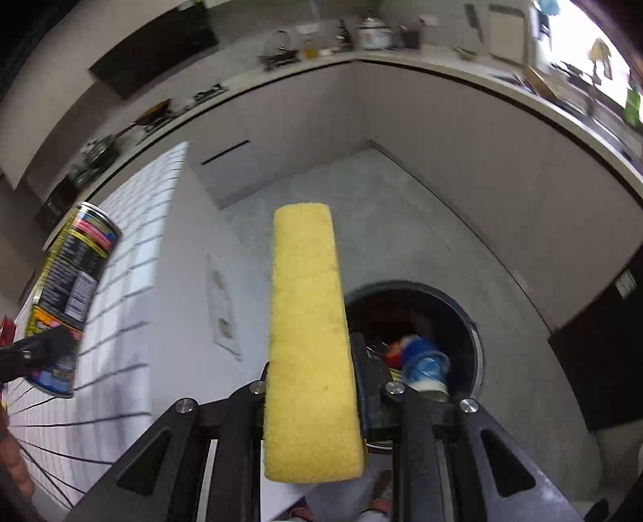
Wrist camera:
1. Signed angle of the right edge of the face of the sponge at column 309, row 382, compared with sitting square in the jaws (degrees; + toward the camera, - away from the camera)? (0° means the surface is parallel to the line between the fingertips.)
0
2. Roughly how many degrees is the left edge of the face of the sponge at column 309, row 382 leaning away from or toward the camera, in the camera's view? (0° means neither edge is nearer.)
2° away
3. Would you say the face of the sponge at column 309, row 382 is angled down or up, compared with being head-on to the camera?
up
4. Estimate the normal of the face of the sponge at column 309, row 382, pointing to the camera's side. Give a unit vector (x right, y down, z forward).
x=0.01, y=-0.69, z=-0.73
